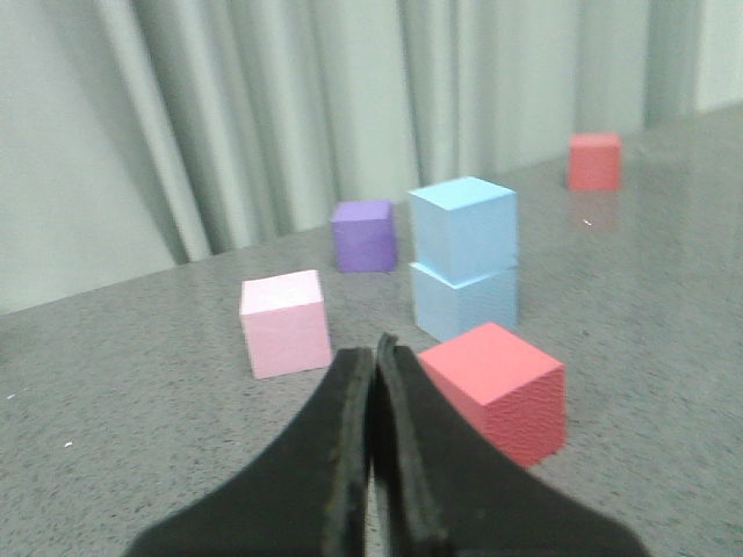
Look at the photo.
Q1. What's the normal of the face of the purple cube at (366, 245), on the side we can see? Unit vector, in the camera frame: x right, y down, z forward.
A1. x=-0.14, y=0.47, z=-0.87

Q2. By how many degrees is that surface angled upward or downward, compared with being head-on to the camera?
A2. 25° down

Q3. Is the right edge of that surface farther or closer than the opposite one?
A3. closer

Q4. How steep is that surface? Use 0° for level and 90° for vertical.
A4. 89°

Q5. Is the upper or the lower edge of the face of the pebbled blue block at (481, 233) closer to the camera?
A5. upper

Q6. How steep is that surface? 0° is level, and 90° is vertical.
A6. 90°

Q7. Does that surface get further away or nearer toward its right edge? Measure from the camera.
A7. further away

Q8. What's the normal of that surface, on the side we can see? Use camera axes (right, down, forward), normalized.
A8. x=0.44, y=0.35, z=-0.83

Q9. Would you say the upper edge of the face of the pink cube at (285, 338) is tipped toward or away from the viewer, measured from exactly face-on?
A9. toward

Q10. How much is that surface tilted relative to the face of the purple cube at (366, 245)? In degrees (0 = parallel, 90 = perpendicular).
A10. 16°

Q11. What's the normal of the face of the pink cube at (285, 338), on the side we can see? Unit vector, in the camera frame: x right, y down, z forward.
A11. x=0.13, y=0.43, z=-0.89

